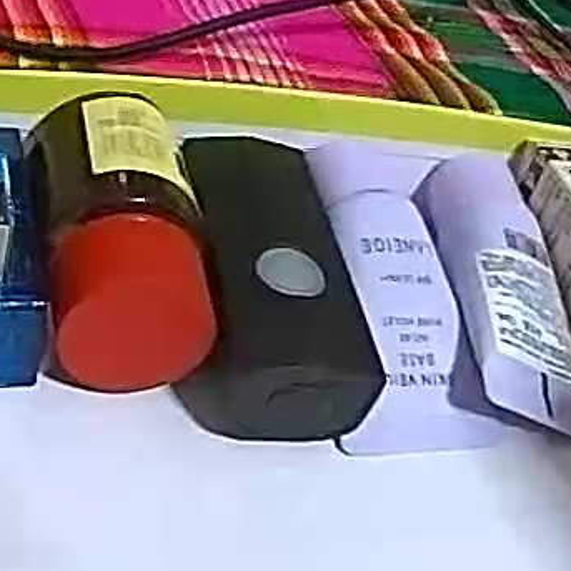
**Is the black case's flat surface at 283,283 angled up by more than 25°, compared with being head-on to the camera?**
Yep

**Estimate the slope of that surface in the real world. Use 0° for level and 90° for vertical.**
5°

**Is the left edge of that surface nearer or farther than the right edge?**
Nearer

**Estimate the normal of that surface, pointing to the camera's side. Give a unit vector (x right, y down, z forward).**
x=0.33, y=-0.67, z=-0.66

